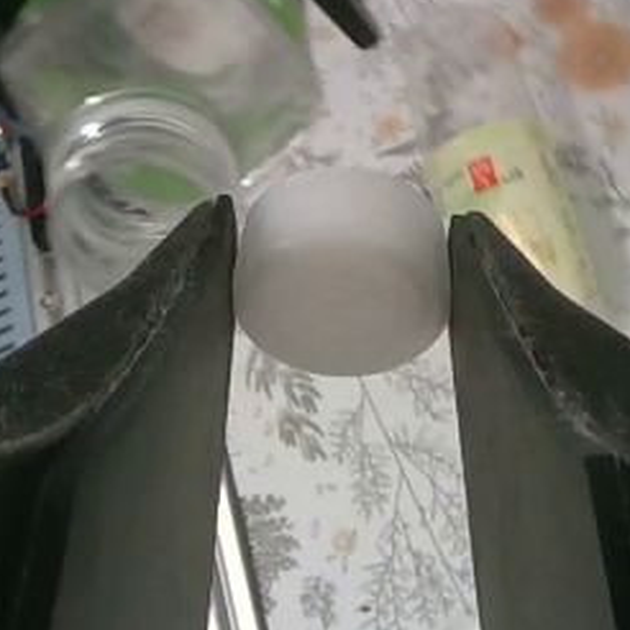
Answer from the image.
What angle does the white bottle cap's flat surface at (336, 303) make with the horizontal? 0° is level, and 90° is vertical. 60 degrees
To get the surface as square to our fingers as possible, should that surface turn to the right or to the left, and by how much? Turn it right by 1 degree
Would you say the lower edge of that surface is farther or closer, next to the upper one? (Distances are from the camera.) Farther
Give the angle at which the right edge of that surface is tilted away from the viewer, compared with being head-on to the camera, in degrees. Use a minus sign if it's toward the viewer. -2
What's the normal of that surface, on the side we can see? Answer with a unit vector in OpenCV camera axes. (-0.05, 0.67, -0.74)
